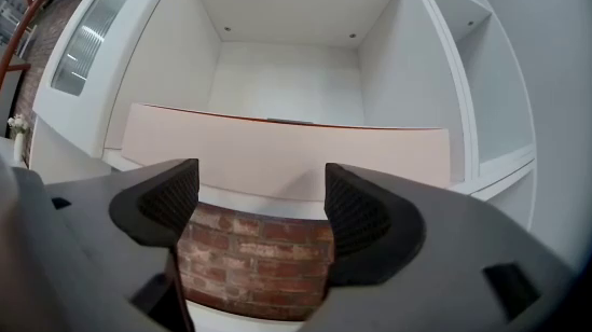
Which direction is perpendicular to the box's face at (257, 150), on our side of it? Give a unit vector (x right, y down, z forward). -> [0.11, 0.13, -0.99]
